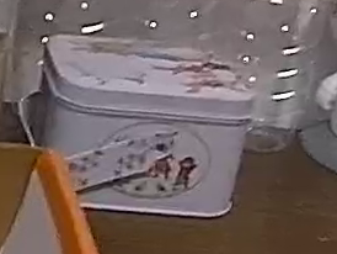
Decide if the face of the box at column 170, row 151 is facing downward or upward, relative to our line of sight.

downward

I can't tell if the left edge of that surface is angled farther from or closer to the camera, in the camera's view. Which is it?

closer to the camera

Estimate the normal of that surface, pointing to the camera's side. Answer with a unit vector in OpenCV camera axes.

(0.28, 0.35, -0.89)

